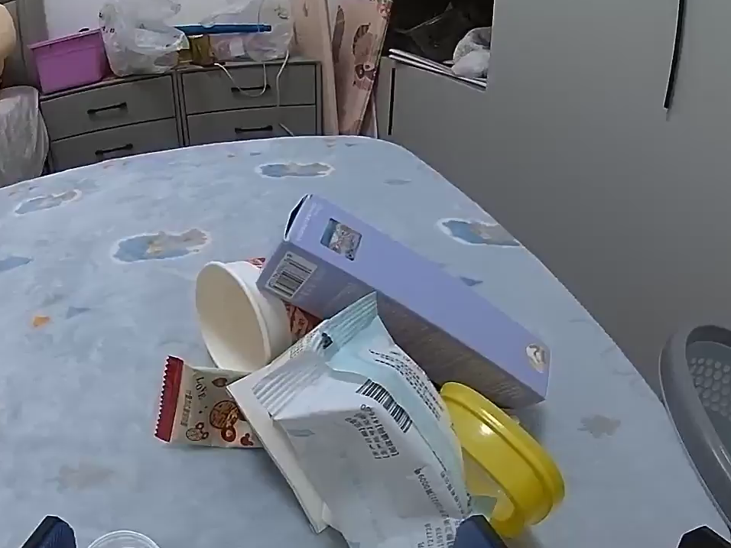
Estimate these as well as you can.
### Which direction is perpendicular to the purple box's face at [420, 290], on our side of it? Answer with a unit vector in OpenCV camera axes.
x=0.46, y=-0.44, z=-0.77

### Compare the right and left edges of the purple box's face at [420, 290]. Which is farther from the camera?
right

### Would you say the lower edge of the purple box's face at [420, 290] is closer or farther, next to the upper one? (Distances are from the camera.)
closer

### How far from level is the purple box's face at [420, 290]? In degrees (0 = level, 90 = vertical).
34 degrees

